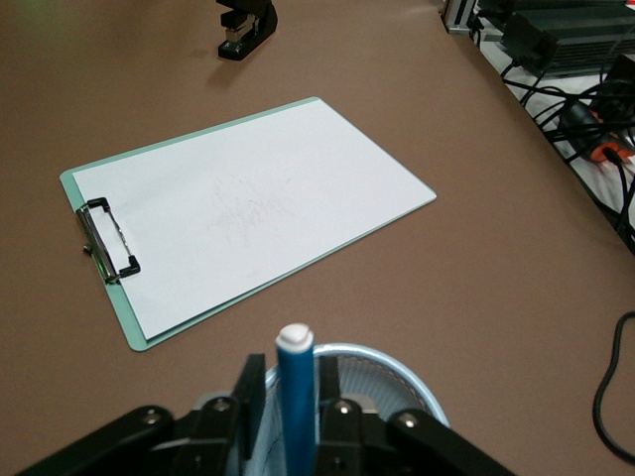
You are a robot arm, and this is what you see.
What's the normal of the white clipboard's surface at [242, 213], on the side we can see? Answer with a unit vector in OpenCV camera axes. x=0.08, y=-0.66, z=-0.75
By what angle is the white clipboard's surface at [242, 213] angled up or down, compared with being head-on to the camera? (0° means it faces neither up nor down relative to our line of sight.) 45 degrees up.
